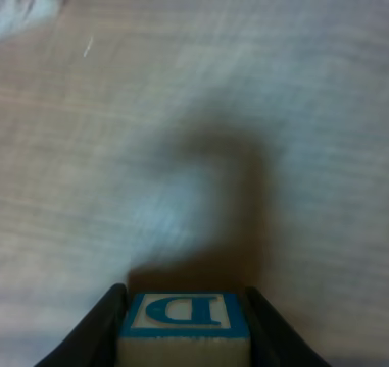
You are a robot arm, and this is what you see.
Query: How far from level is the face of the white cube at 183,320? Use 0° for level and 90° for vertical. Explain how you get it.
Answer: Normal (right, down, forward): x=-0.01, y=-1.00, z=-0.02
Up: x=-0.10, y=0.04, z=-0.99
Result: 89 deg
